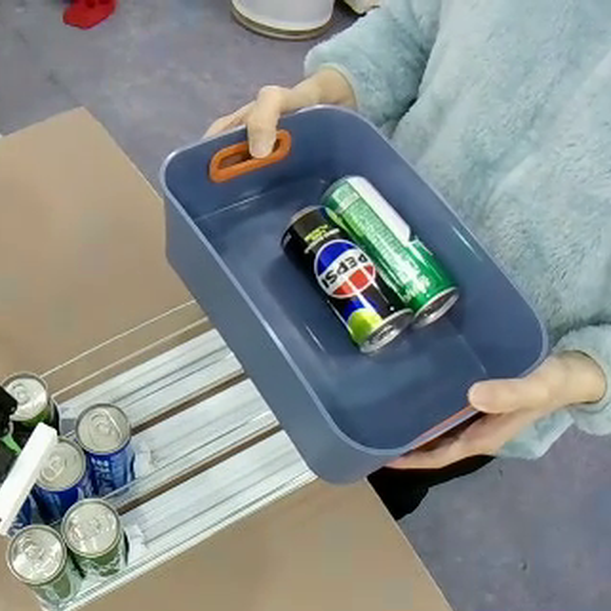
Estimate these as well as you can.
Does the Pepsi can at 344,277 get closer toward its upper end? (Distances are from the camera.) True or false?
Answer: False
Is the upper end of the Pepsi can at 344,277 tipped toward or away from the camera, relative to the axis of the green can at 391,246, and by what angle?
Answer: Away by 2°
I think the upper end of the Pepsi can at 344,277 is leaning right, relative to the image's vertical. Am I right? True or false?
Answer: False
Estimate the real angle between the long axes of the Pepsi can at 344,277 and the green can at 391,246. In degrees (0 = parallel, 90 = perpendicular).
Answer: 3°
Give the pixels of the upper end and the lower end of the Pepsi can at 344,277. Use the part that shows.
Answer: 296,214 and 390,342
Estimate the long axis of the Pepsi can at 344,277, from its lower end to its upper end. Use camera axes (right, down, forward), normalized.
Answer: (-0.53, -0.77, 0.36)
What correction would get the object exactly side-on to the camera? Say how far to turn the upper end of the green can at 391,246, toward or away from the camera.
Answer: Turn it toward the camera by 19°
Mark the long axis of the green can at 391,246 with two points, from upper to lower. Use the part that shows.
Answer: 335,182 and 445,312
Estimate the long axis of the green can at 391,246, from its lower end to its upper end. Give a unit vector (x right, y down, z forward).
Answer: (-0.57, -0.75, 0.33)
